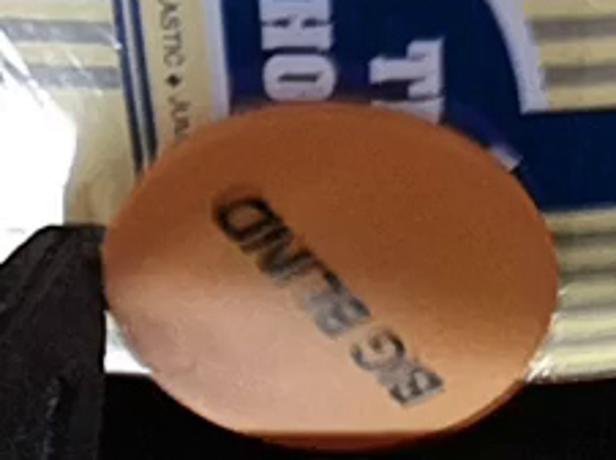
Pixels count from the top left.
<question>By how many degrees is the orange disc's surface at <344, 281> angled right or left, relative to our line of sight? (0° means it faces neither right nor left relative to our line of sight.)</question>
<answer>5 degrees left</answer>
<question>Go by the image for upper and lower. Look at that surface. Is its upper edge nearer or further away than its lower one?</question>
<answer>nearer</answer>
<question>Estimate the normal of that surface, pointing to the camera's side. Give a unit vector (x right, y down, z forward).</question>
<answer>(-0.11, 0.46, -0.88)</answer>
